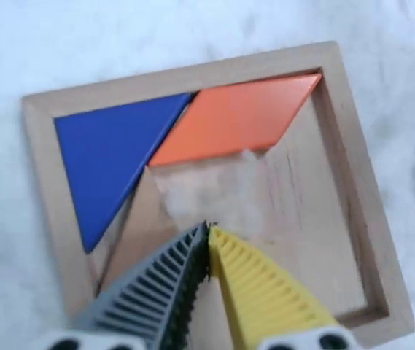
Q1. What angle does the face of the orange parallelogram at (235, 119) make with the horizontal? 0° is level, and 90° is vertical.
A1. 1°

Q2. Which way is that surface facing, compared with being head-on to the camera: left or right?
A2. Right

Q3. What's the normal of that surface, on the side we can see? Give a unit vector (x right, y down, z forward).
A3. [0.10, 0.02, -0.99]

